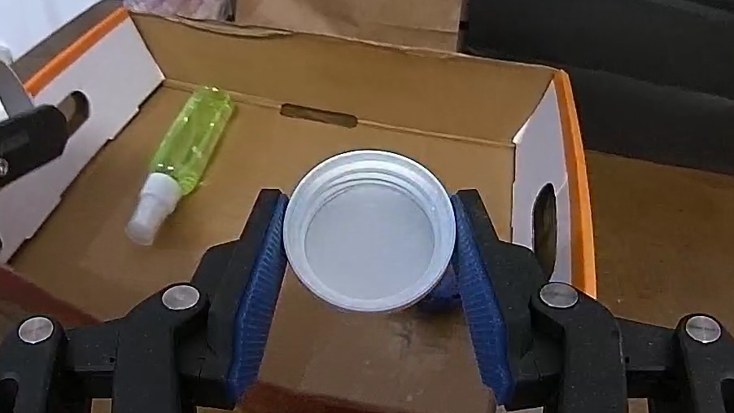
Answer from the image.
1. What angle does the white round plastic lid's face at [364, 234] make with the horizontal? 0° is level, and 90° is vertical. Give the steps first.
Normal (right, down, forward): x=-0.01, y=-0.38, z=-0.92
Up: x=0.03, y=-0.65, z=-0.76
Result: 18 degrees
